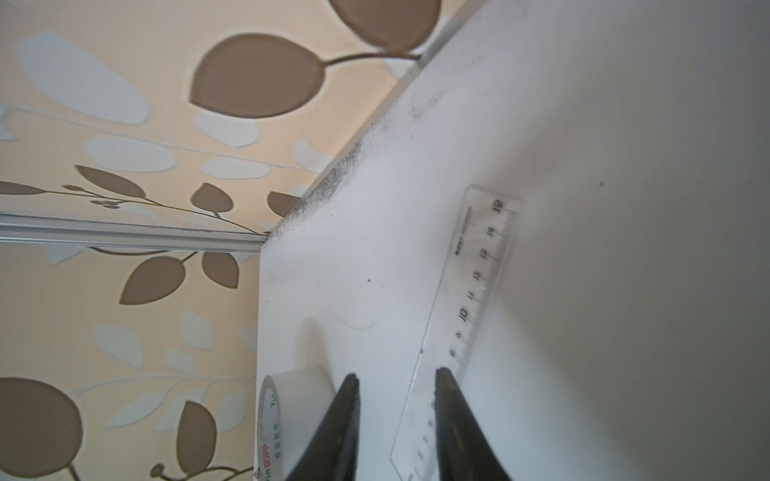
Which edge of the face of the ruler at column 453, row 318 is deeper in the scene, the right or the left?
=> left
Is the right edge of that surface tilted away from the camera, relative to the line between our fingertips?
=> no
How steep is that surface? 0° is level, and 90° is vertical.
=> 0°
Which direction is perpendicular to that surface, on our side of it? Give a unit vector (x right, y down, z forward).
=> (-0.82, -0.07, -0.57)
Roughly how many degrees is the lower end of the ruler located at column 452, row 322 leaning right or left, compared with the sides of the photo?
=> left by 20°
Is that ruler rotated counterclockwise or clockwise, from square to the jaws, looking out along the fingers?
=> clockwise
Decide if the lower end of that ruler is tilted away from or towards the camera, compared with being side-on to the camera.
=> away
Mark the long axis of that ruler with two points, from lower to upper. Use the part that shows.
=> column 395, row 476 and column 499, row 193
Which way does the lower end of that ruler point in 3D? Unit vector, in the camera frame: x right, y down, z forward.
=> (-0.27, 0.92, 0.28)
